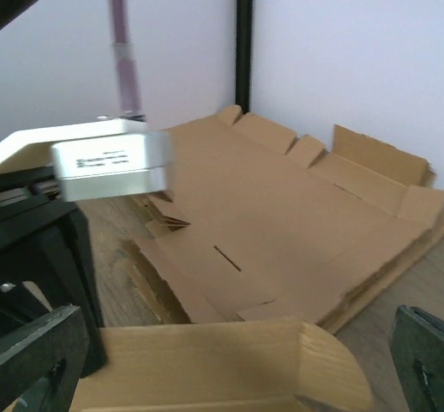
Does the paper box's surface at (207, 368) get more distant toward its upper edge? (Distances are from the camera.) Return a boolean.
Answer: False
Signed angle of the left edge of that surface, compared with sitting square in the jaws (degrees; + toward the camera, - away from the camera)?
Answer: 5
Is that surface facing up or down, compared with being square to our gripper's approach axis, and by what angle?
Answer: 13° up
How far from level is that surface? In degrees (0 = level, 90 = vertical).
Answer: 63°
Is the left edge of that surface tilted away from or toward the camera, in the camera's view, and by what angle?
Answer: 0°
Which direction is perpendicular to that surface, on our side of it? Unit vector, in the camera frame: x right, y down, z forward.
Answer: (0.04, 0.20, -0.98)
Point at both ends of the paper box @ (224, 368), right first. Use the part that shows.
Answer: (366, 363) and (77, 373)
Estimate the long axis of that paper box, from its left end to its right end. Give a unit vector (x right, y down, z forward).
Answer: (1.00, -0.01, 0.01)
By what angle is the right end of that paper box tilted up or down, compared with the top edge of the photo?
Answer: 2° up
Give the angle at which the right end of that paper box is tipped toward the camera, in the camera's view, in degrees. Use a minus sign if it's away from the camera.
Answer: -1
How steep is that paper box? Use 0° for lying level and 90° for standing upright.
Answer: 0°
